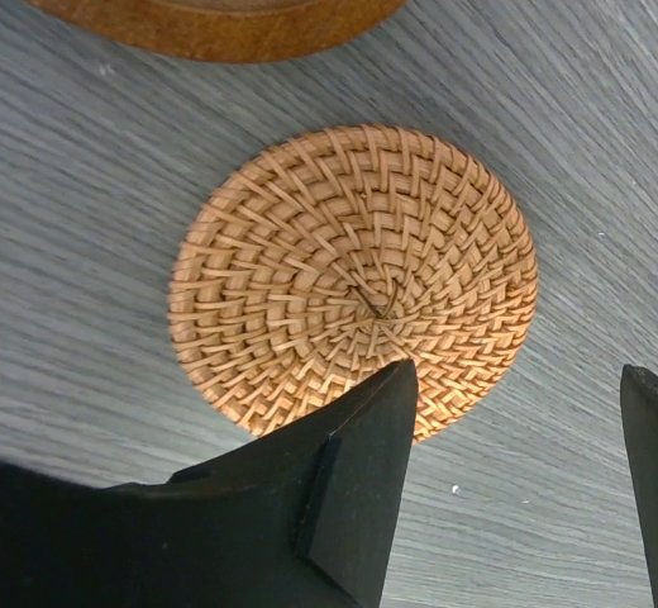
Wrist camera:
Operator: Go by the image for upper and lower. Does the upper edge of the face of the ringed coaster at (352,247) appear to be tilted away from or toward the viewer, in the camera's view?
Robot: Toward the viewer
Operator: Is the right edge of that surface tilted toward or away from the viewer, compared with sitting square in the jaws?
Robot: Away from the viewer
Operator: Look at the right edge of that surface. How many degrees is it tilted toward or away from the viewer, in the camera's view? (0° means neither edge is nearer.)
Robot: 11° away from the viewer
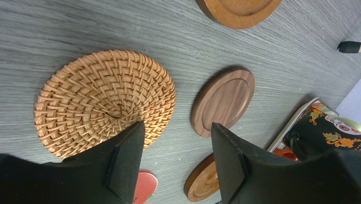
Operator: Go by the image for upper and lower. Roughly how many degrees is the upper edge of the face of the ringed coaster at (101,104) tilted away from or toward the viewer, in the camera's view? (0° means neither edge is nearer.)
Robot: 30° toward the viewer
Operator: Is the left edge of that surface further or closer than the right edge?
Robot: Closer
